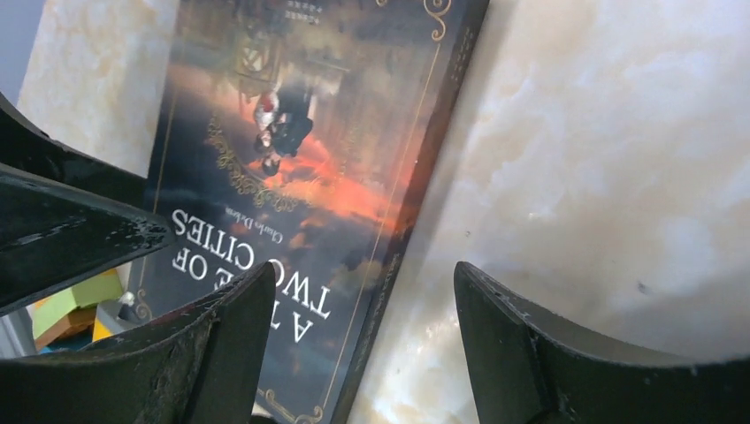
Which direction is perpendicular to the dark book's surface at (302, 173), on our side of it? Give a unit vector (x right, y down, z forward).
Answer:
[-0.45, 0.06, -0.89]
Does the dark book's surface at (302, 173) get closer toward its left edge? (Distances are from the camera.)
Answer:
nope
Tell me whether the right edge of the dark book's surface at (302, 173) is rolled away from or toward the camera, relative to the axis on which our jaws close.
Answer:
toward the camera
